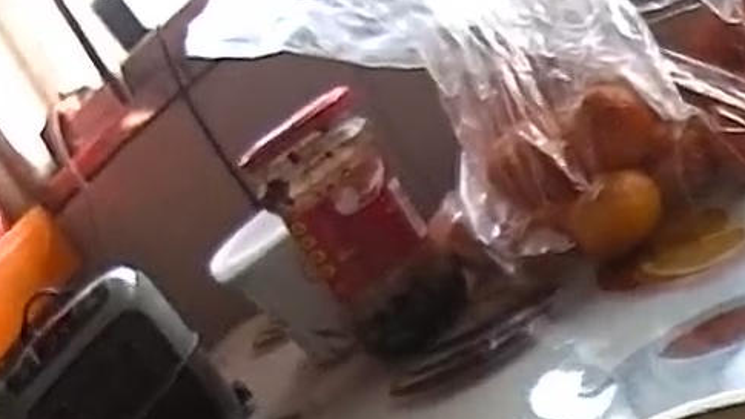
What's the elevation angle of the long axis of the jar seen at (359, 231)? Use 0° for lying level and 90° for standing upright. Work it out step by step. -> Ends: lower (434, 343); upper (288, 118)
Axis, upper to lower (right, down, forward): x=0.55, y=0.81, z=0.18
Up: x=-0.58, y=-0.79, z=-0.19
Result: 88°.
